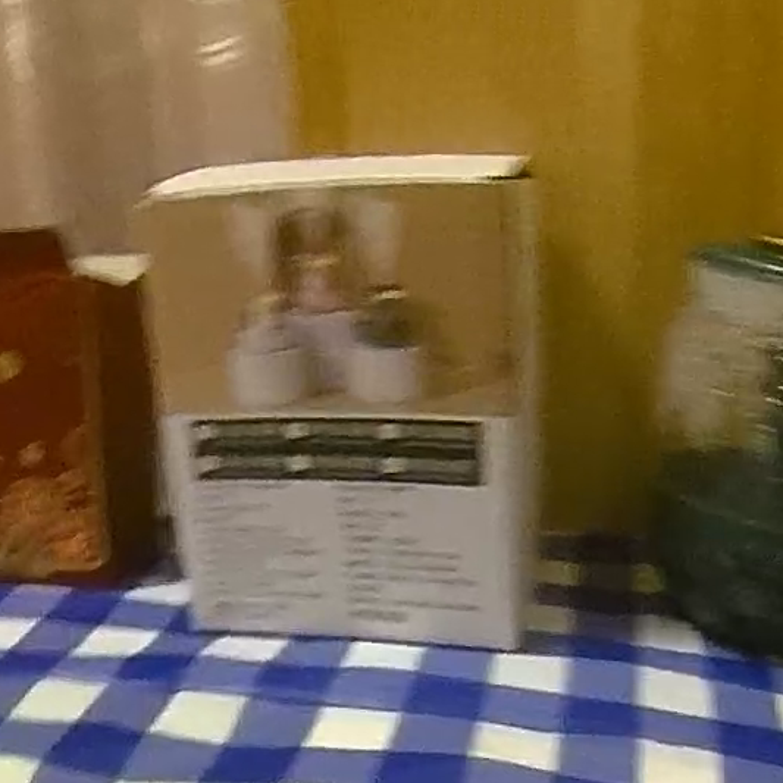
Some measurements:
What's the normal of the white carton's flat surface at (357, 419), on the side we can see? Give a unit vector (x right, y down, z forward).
(-0.19, 0.19, -0.96)

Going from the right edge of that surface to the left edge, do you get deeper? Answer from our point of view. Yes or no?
yes

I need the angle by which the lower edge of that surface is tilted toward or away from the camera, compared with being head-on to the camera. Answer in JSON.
{"direction": "away", "degrees": 13}

